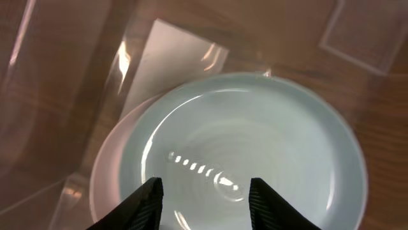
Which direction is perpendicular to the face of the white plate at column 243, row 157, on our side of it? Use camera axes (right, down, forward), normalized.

(0.05, 0.16, -0.99)

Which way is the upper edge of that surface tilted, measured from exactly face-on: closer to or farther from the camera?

closer

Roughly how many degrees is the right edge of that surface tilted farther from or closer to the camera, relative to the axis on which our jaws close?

3 degrees farther

